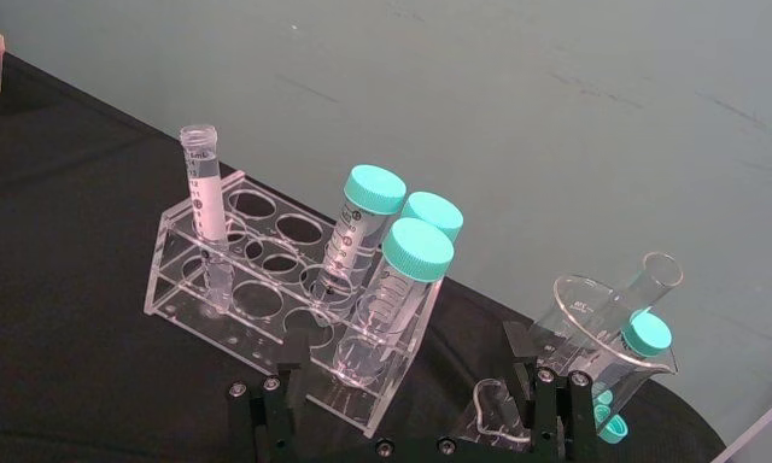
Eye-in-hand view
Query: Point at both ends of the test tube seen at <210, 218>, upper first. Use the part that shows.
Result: <197, 125> and <224, 313>
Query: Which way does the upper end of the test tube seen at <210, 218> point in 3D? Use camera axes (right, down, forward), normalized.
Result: [0.01, -0.88, -0.47]
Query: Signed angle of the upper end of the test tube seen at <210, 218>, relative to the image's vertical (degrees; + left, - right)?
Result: 8
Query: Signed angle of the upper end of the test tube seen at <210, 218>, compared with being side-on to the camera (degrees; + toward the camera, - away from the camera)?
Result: 26
